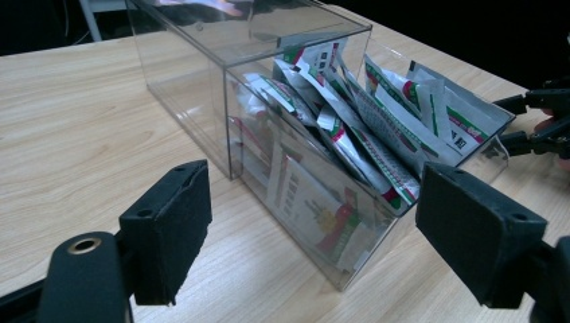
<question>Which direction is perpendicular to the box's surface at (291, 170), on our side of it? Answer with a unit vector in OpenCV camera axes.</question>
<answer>[-0.74, 0.42, -0.52]</answer>
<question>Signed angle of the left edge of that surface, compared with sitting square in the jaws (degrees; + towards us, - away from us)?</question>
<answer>-48</answer>
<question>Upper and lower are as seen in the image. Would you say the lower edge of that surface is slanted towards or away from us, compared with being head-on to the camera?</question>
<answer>away</answer>
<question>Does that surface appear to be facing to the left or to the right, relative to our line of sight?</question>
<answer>left</answer>
